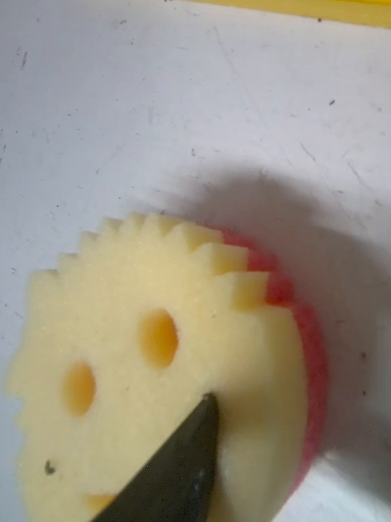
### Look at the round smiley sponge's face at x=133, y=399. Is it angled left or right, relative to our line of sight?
Left.

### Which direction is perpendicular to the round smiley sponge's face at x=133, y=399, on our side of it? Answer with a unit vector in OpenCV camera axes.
(-0.71, -0.07, -0.70)

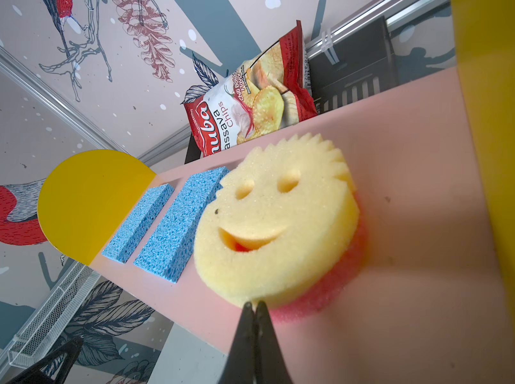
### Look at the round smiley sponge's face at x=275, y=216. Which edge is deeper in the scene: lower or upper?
Upper.

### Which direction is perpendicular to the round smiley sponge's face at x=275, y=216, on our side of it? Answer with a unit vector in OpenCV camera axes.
(-0.52, -0.63, -0.58)

